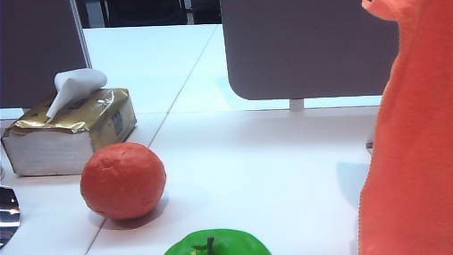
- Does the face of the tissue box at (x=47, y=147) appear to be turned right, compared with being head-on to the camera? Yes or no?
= no
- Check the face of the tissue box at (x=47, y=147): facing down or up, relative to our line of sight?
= down
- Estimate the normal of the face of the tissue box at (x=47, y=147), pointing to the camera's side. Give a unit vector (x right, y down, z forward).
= x=-0.08, y=0.45, z=-0.89
